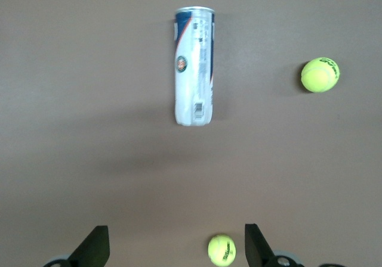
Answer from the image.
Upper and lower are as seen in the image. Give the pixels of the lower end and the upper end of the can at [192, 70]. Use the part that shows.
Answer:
[193, 125] and [192, 6]
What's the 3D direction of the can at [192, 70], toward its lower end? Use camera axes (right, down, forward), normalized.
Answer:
x=0.01, y=0.96, z=0.27
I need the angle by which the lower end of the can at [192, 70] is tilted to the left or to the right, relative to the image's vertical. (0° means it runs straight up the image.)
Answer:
0°
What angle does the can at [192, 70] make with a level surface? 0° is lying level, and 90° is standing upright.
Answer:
3°
